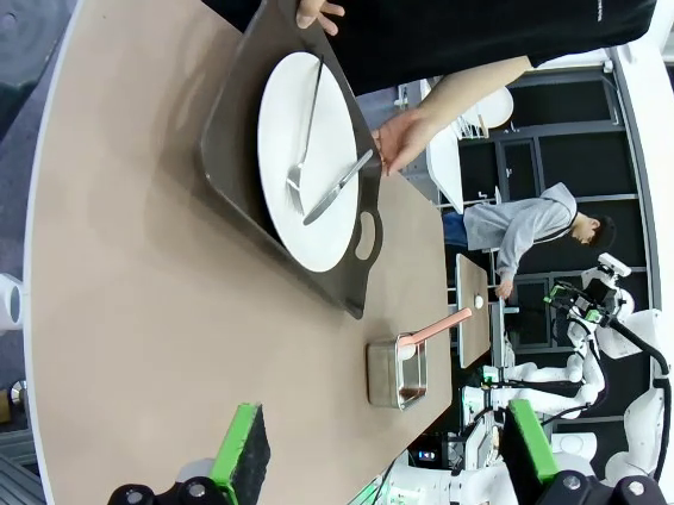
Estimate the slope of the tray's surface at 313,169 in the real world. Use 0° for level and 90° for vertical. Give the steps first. Normal (right, down, forward): [0.89, -0.06, -0.45]
Up: [0.89, -0.09, -0.45]
Result: 2 deg
